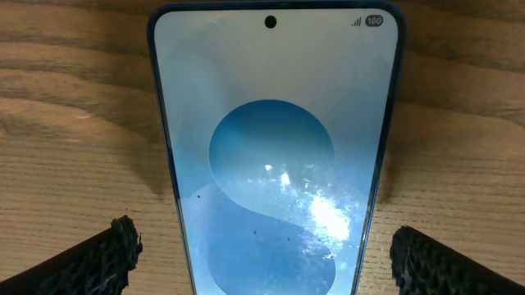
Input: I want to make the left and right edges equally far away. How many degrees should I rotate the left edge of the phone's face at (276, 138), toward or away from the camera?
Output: Turn it toward the camera by 3°
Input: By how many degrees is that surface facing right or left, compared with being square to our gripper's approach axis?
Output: Left by 5°
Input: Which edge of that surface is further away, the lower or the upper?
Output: Lower
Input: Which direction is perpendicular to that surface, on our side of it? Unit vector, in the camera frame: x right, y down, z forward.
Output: (-0.09, 0.40, -0.91)
